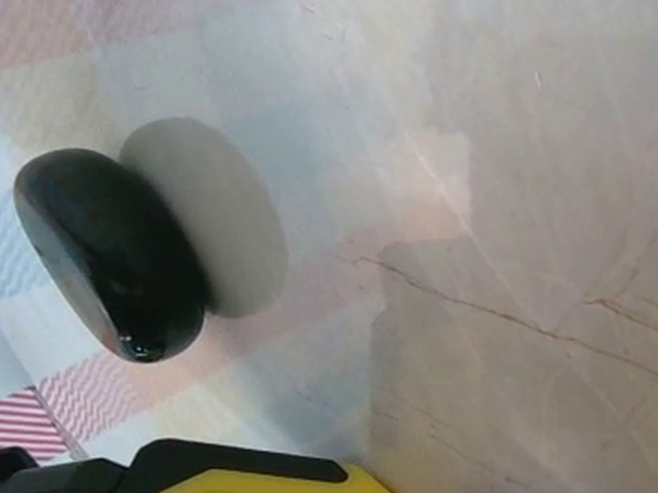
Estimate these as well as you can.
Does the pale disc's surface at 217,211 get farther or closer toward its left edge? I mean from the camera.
farther
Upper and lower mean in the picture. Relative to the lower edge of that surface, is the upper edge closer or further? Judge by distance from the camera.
closer
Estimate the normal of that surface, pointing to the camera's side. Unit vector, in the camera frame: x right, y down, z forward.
[-0.81, 0.42, -0.41]
